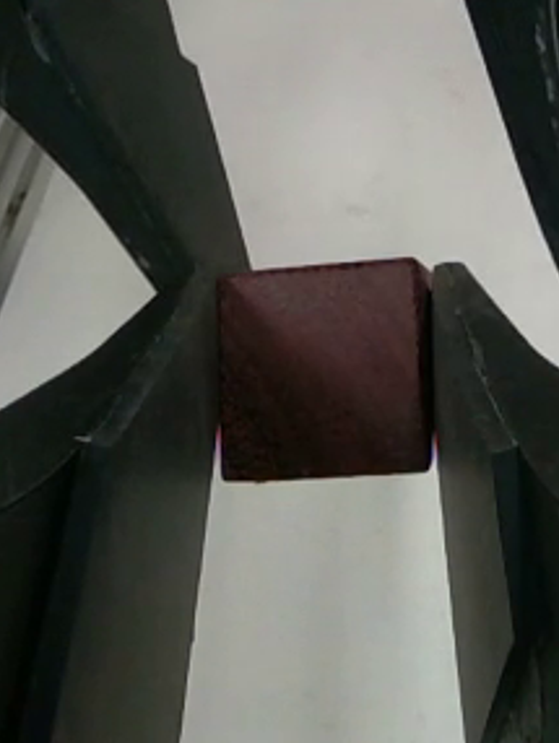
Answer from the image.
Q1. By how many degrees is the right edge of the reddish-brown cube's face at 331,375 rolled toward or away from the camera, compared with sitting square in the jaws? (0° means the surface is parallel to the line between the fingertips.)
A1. toward the camera by 7 degrees

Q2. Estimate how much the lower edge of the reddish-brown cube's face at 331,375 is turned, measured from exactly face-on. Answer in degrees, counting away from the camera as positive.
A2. -2

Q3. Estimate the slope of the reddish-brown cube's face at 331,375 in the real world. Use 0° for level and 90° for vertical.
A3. 34 degrees

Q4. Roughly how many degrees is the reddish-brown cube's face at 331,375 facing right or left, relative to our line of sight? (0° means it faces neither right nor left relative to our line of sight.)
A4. left by 9 degrees

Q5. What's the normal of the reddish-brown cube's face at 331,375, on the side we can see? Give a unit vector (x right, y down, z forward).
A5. [-0.21, -0.04, -0.98]

